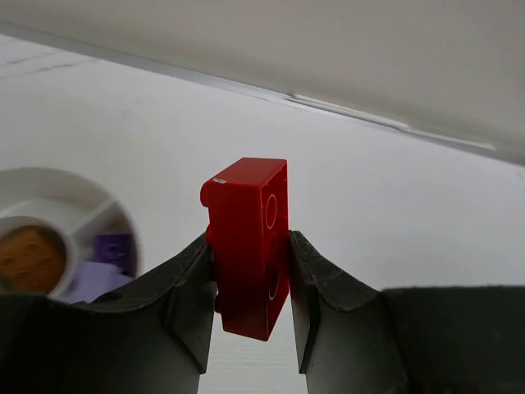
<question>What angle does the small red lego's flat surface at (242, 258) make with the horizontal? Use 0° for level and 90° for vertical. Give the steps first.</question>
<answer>Normal (right, down, forward): (-0.27, 0.37, -0.89)
Up: (0.34, -0.31, -0.89)
Result: 54°.</answer>
